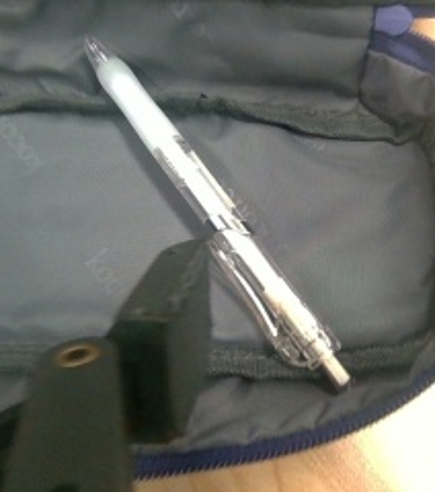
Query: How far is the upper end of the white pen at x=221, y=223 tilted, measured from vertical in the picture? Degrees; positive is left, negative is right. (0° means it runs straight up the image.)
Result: 34
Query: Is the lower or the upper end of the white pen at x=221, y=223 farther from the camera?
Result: upper
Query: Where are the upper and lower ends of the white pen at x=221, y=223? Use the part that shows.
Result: x=93, y=35 and x=337, y=392
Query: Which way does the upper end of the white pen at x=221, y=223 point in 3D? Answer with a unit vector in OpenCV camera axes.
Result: (-0.54, -0.81, 0.22)
